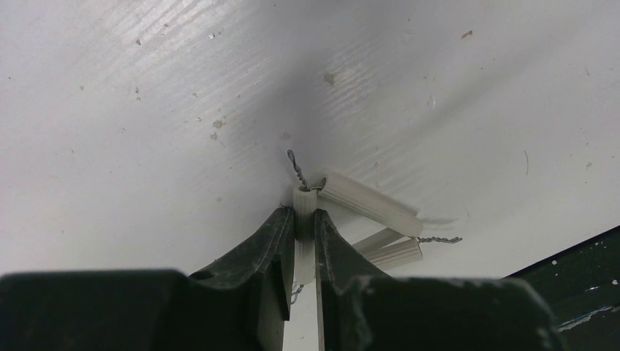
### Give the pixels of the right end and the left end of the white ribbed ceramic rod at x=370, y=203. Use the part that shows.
x=422, y=228 and x=321, y=179

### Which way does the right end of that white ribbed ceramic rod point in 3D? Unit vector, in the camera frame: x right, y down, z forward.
(0.85, 0.41, 0.32)

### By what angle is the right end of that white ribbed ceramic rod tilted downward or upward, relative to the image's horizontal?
down by 26 degrees

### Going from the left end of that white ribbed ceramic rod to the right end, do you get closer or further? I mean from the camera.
further

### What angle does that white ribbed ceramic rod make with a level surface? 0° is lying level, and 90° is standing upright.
1 degree

